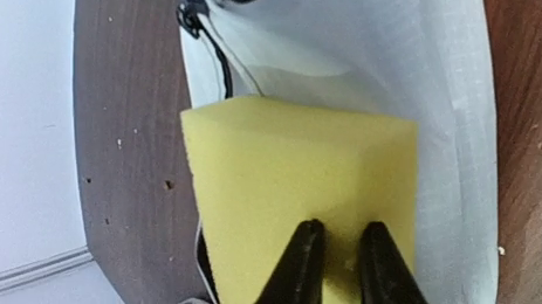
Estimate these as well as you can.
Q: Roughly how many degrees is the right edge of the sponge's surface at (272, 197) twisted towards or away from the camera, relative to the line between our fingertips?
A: 36 degrees towards
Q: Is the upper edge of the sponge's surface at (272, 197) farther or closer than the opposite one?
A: closer
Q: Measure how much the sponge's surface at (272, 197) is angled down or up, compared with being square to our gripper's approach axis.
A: 19 degrees up
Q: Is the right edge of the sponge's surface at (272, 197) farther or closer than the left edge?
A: closer
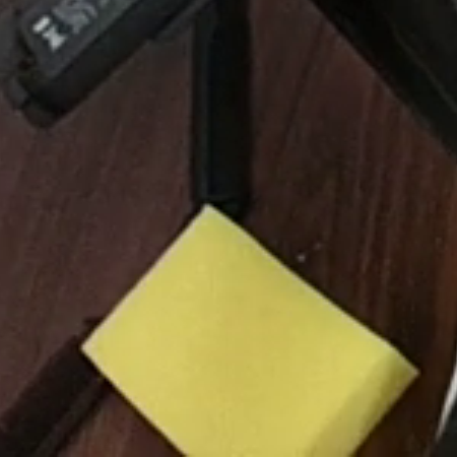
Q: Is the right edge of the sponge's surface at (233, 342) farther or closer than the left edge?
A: closer
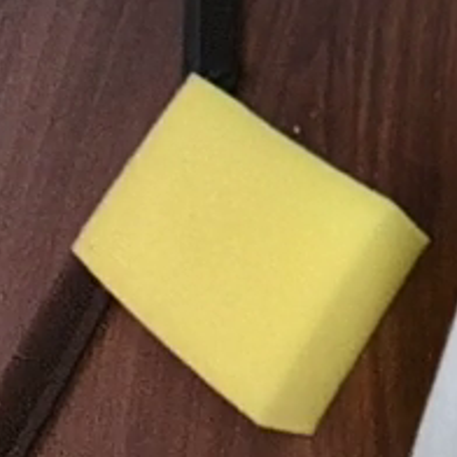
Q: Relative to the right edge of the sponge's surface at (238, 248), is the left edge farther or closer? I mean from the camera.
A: farther
